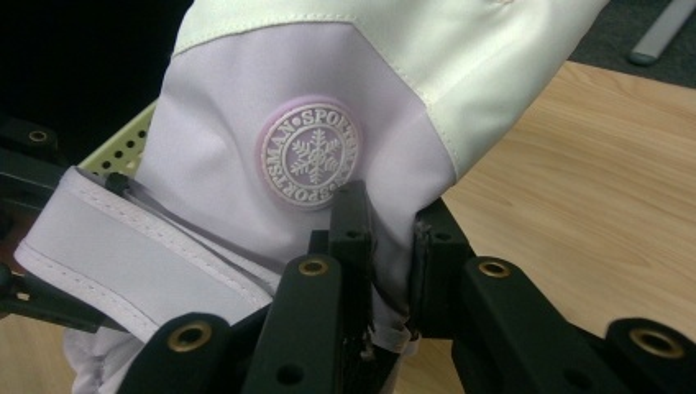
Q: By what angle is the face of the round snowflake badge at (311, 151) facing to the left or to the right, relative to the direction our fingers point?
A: 12 degrees right
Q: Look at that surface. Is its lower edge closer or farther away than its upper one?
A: Farther away
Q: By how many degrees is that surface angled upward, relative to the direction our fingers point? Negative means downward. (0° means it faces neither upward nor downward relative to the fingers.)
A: -3
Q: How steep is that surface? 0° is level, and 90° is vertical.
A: 59 degrees
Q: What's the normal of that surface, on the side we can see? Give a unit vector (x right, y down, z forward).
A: (0.21, 0.35, -0.91)
